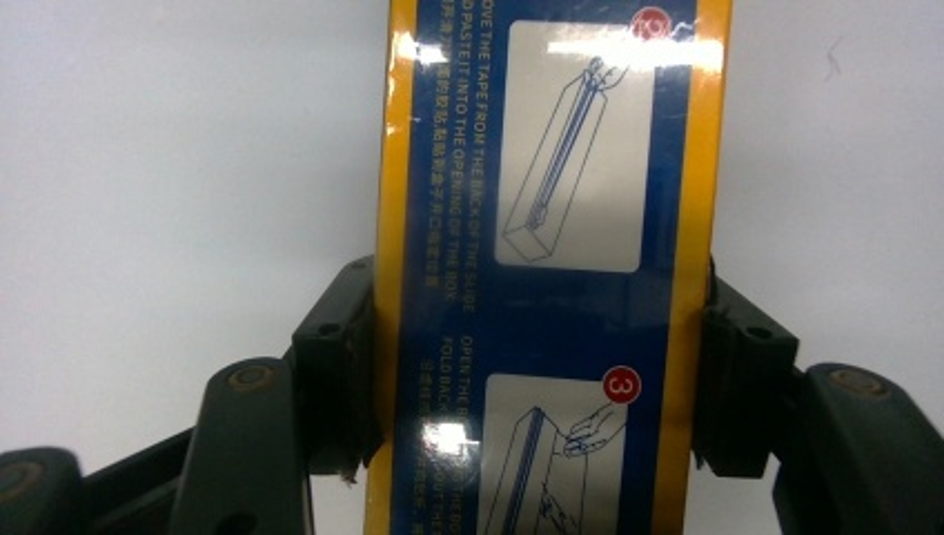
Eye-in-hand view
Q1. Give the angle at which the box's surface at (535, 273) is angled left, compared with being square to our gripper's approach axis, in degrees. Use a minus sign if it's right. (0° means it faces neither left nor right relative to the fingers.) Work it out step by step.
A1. Normal (right, down, forward): [-0.07, 0.07, -0.99]
Fingers: [-0.01, -0.31, 0.95]
Result: 5

